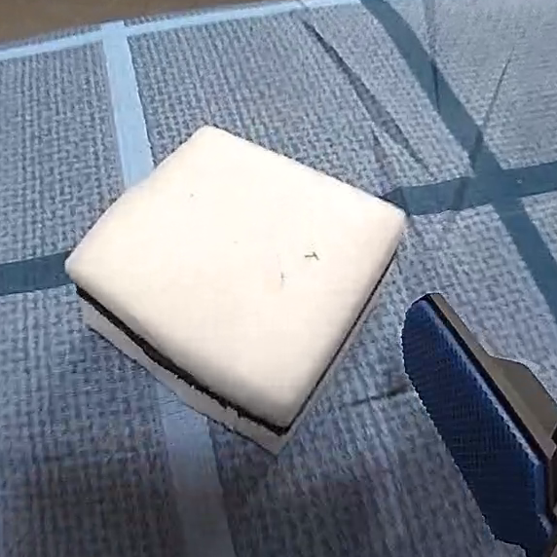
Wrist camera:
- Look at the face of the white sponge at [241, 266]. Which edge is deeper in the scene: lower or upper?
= Upper
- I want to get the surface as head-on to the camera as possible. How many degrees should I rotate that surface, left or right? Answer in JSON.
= {"turn": "left", "degrees": 1}
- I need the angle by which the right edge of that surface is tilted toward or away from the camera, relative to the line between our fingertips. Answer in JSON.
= {"direction": "toward", "degrees": 6}
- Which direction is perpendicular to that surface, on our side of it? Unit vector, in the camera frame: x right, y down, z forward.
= (0.06, -0.48, -0.88)
